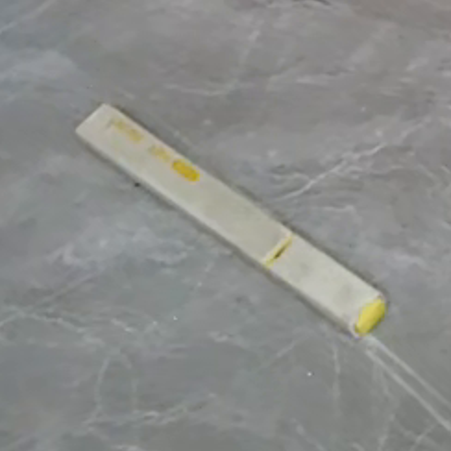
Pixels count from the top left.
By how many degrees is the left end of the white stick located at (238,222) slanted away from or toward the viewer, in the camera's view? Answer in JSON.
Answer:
{"direction": "away", "degrees": 39}
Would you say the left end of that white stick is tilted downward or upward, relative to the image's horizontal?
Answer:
up
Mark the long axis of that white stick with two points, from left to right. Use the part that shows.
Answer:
(85,117) and (381,320)
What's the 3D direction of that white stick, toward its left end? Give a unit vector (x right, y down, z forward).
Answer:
x=-0.63, y=-0.46, z=0.62
